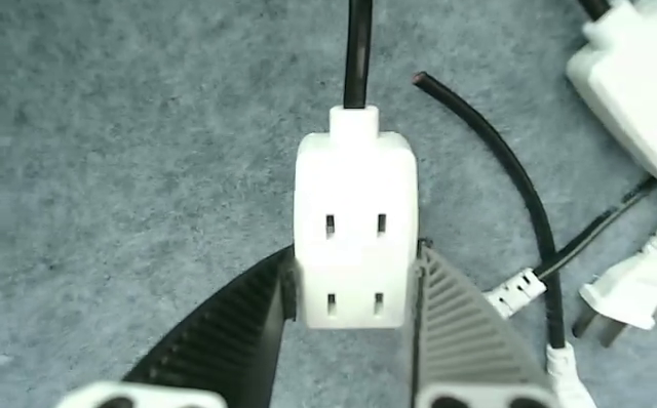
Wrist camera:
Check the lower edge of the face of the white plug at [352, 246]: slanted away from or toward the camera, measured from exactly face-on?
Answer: Away from the camera.
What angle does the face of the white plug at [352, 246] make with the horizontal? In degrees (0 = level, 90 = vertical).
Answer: 10 deg.
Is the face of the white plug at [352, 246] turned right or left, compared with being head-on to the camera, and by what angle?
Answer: 3 deg left.
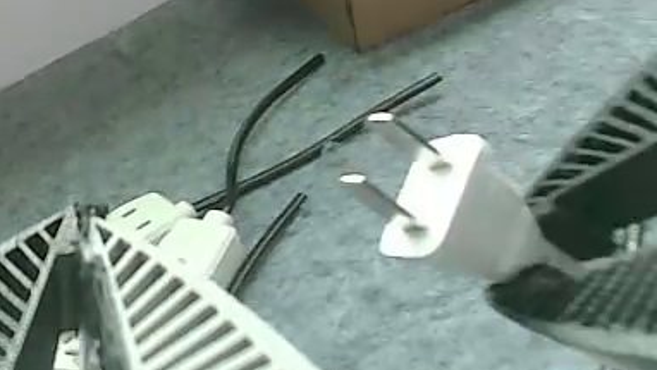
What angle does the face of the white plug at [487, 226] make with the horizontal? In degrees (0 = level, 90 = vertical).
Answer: 74 deg.
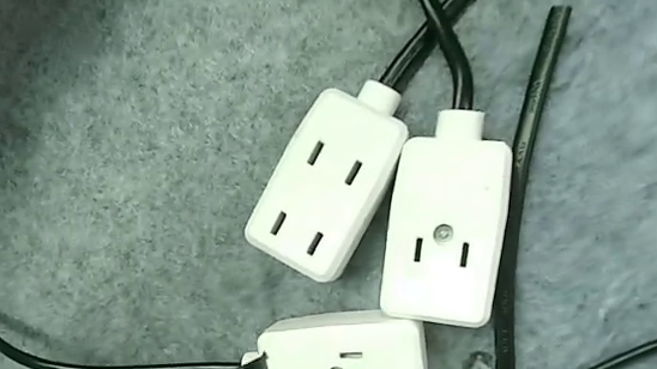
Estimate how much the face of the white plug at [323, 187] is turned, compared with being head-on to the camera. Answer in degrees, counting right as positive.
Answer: -9
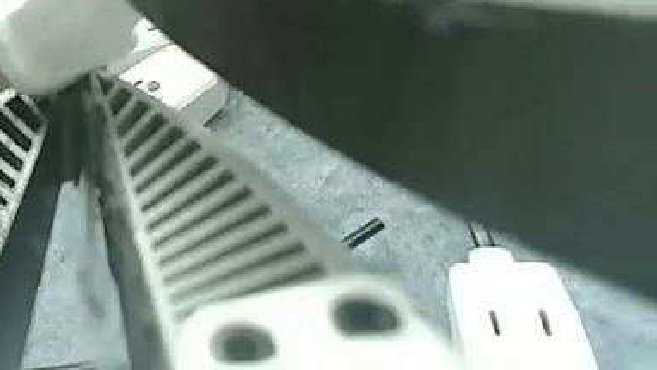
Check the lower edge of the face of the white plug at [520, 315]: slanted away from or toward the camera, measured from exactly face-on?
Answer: Toward the camera.
